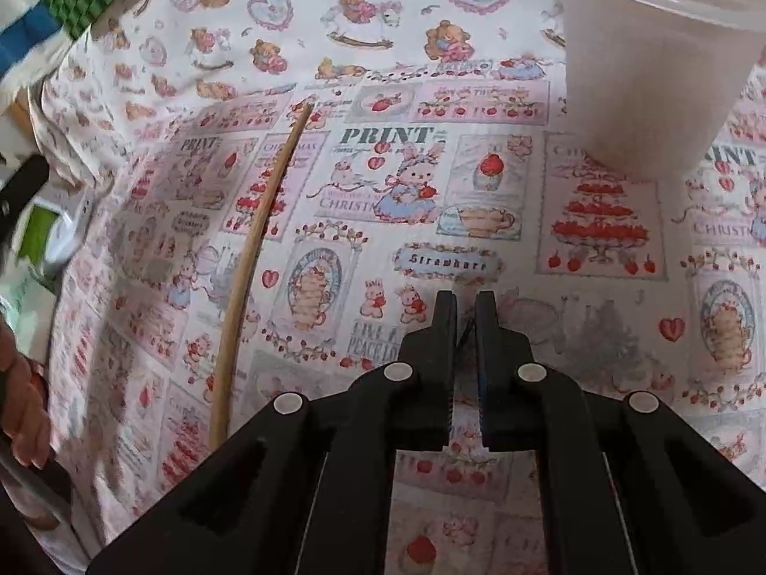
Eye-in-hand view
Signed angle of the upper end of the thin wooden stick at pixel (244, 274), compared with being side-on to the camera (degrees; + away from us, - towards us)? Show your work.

Ends: upper (307, 103); lower (215, 452)
Axis, lower to upper (right, down, forward): (0.14, -0.95, 0.29)
Result: 18

